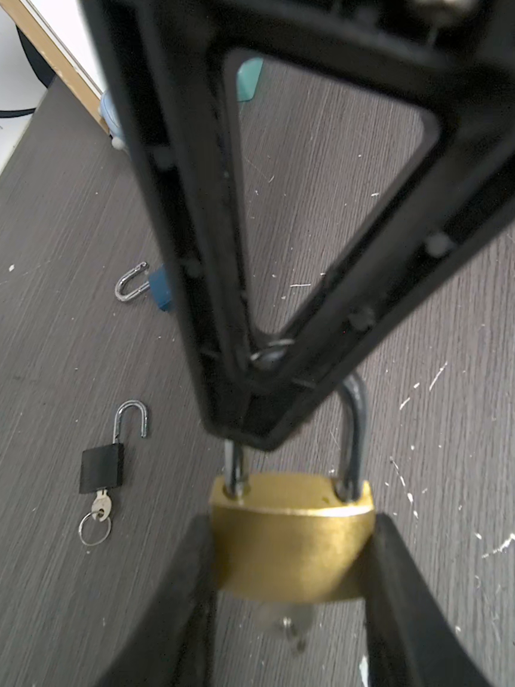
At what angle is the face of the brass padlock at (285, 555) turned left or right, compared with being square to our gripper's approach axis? Left by 3 degrees.
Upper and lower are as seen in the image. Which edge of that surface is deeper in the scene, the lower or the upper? Lower.
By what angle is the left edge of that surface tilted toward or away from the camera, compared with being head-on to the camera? Away by 4 degrees.
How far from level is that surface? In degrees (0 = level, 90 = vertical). 43 degrees.
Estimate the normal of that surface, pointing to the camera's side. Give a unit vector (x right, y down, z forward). [-0.12, 0.35, -0.93]
